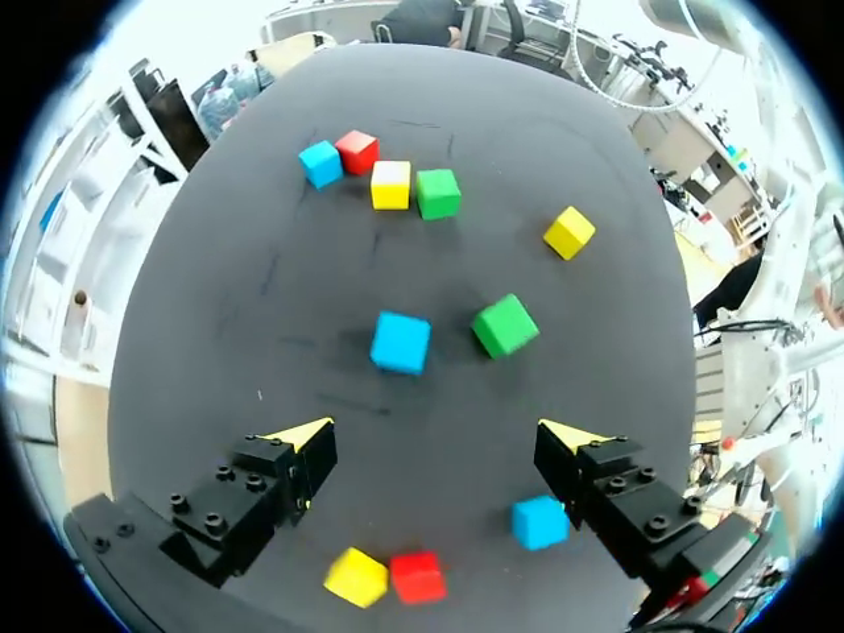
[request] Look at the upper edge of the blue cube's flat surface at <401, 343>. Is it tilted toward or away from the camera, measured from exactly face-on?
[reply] Away.
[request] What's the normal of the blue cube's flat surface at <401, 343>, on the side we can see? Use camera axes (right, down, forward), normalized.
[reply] [0.06, -0.28, -0.96]
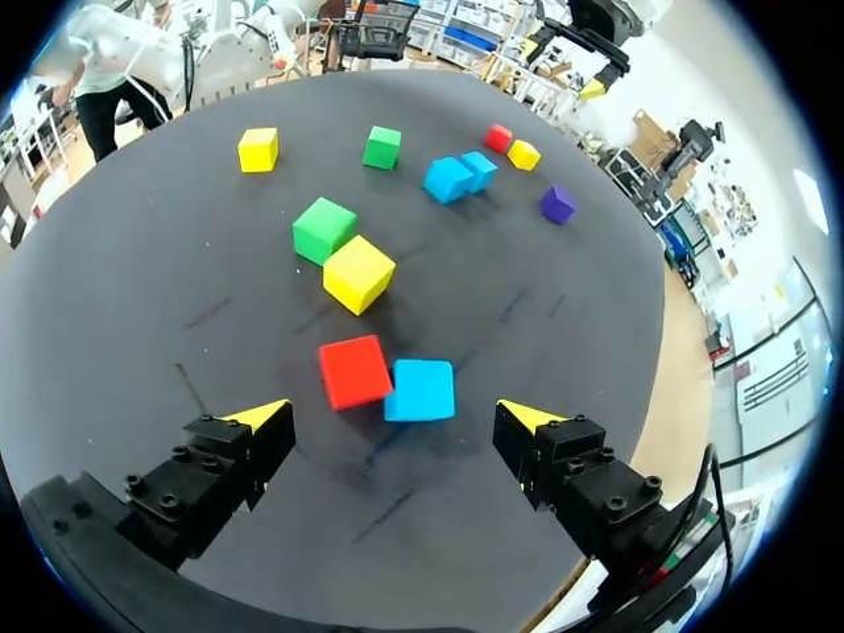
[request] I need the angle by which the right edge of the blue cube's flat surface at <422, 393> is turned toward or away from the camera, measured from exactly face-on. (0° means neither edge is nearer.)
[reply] 15 degrees away.
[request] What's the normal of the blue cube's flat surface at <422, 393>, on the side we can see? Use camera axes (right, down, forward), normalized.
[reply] [0.25, -0.36, -0.90]
